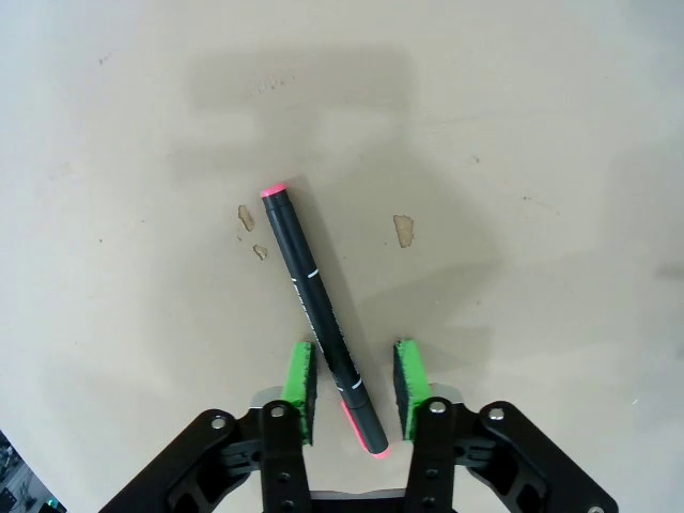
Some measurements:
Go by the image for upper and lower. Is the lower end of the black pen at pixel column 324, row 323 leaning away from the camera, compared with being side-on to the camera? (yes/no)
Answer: Yes
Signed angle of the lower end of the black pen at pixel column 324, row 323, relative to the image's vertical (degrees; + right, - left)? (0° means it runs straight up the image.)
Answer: 22
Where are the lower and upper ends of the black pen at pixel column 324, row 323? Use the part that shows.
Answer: column 380, row 457 and column 271, row 186
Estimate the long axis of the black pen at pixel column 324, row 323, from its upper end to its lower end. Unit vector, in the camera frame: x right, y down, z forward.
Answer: [0.32, 0.90, 0.28]
